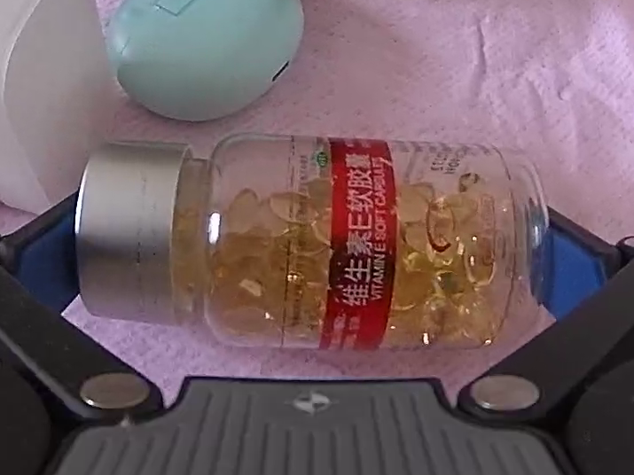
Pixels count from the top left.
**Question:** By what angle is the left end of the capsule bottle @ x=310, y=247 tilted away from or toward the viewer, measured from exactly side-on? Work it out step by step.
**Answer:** Ends: left x=75, y=219; right x=546, y=258
Axis, right to left (right, down, forward): x=-1.00, y=-0.08, z=-0.05
Result: toward the viewer by 3 deg

